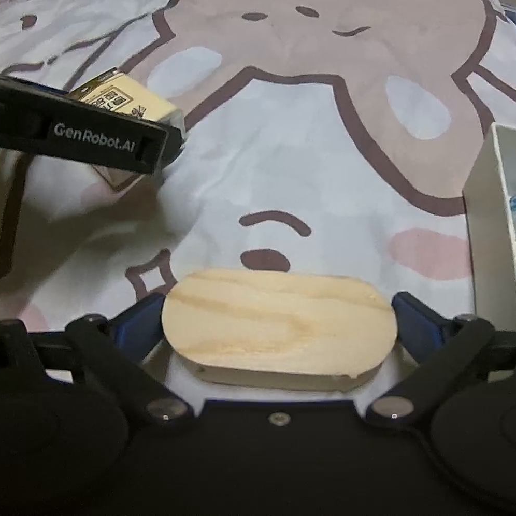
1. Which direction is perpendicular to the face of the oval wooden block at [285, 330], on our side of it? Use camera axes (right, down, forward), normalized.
x=-0.01, y=-0.56, z=-0.83
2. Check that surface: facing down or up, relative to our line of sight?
Up.
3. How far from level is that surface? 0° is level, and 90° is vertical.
7 degrees.
